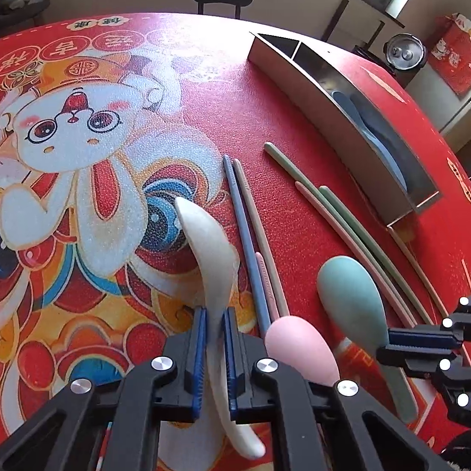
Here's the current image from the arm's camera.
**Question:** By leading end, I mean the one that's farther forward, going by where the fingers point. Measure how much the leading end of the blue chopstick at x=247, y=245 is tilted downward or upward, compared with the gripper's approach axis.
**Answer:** Up by 53°.

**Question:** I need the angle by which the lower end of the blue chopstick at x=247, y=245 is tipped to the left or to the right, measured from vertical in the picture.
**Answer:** Right by 13°.

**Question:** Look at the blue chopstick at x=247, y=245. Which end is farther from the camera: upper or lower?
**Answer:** Upper.

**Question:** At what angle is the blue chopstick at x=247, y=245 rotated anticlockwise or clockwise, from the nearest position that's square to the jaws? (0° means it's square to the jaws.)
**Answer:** Anticlockwise by 12°.

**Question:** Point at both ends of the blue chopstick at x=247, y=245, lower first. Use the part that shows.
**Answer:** x=266, y=336 and x=225, y=155

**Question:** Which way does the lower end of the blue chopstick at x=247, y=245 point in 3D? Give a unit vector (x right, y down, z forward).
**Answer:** [0.20, 0.90, -0.39]

